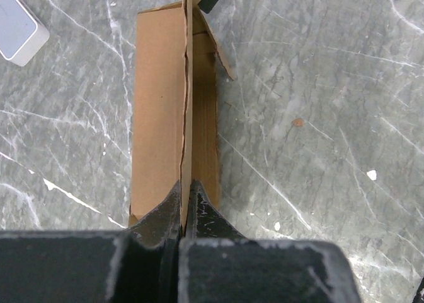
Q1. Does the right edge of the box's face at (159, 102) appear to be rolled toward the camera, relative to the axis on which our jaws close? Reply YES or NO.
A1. YES

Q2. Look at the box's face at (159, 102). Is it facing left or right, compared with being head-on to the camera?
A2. Left.

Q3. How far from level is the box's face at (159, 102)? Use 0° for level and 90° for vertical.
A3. 4 degrees.

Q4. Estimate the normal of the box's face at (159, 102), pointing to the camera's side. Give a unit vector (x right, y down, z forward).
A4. x=-0.20, y=-0.07, z=-0.98

